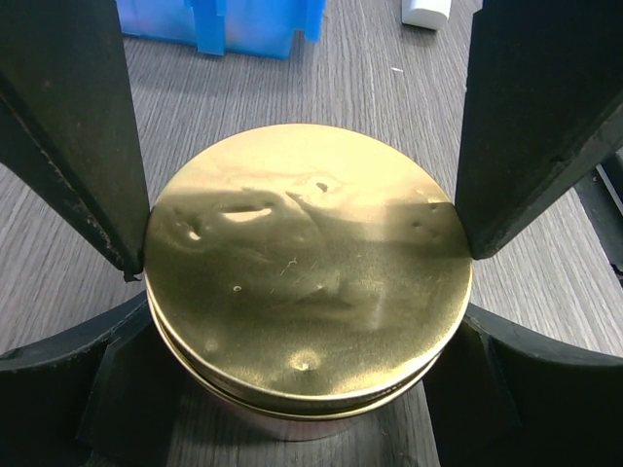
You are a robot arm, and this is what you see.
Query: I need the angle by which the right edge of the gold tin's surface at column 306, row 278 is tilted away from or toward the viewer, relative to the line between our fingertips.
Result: 3° away
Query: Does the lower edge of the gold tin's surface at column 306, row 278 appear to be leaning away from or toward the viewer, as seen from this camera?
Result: Toward
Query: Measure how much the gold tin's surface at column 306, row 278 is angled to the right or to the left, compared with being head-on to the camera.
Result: 4° right
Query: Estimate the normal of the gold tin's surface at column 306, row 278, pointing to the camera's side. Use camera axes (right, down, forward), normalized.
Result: x=0.07, y=-0.55, z=-0.83
